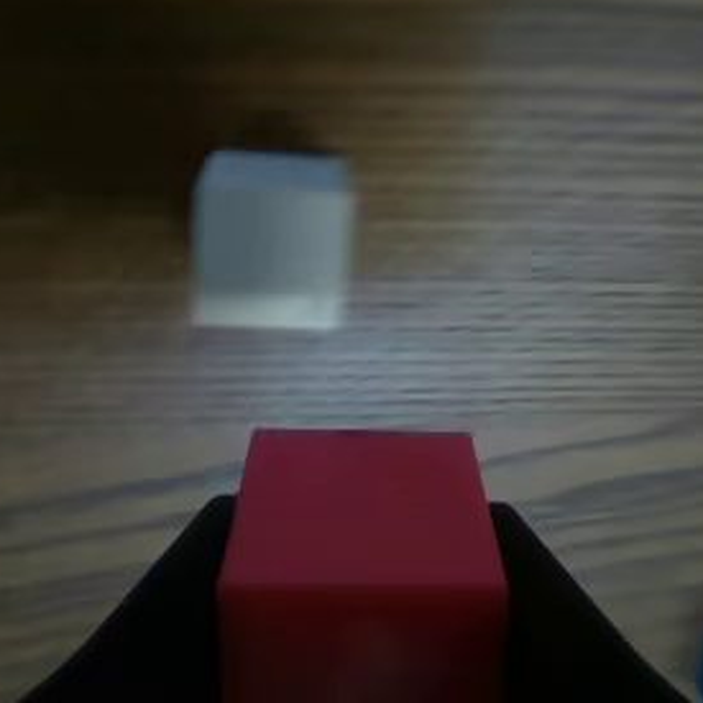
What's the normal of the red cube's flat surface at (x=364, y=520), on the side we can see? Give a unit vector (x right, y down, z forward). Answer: [0.03, -0.89, -0.46]
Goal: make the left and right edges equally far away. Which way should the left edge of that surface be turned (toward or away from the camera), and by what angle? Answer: turn it away from the camera by 3°
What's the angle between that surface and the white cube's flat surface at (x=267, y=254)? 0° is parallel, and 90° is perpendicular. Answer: 85°
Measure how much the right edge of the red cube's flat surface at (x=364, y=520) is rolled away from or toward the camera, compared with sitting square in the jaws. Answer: away from the camera by 2°
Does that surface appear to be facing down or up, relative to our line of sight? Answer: up
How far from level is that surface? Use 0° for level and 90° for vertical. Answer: 87°
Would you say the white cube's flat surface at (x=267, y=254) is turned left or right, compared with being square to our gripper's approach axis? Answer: right
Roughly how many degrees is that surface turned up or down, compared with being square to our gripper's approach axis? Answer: up by 11°
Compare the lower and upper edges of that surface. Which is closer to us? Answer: the upper edge
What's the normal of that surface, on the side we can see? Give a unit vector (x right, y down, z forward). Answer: [0.13, 0.39, -0.91]
